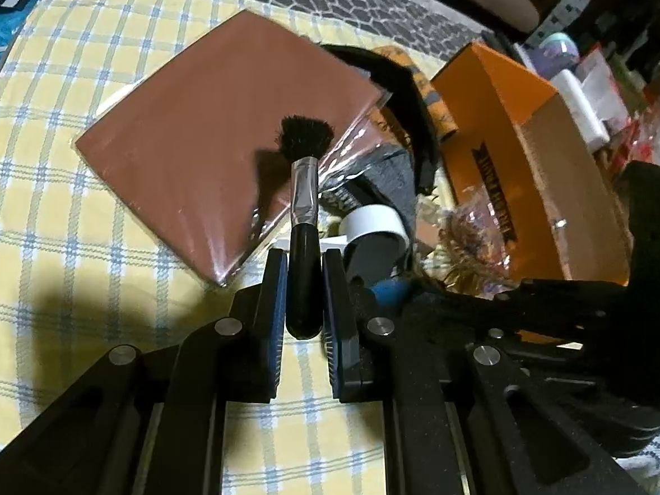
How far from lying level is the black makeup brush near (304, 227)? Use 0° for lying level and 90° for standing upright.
11 deg
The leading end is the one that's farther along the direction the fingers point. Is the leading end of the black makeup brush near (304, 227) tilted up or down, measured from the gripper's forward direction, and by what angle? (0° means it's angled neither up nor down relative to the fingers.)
32 deg up
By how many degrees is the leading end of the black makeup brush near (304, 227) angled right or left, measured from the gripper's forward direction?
1 deg right
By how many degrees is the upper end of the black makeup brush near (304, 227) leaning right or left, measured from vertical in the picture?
1 deg right
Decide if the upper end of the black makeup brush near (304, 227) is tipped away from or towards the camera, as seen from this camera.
away
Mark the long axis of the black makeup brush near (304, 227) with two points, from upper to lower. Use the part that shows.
(305, 115) and (303, 339)
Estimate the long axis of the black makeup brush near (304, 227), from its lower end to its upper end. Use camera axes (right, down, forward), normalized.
x=-0.03, y=-0.86, z=0.50
